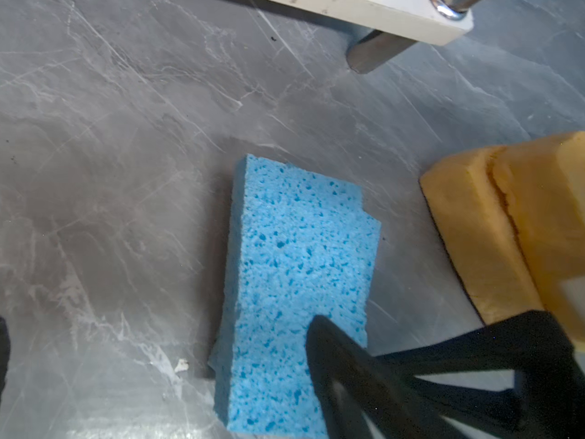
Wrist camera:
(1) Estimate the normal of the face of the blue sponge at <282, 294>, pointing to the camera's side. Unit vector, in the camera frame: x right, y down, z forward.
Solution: (0.62, -0.11, -0.78)
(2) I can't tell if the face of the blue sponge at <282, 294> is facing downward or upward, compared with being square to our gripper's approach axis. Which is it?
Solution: upward
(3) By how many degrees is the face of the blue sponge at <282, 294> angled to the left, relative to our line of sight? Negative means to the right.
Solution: -36
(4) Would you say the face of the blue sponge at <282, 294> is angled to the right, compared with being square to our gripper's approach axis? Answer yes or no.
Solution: yes
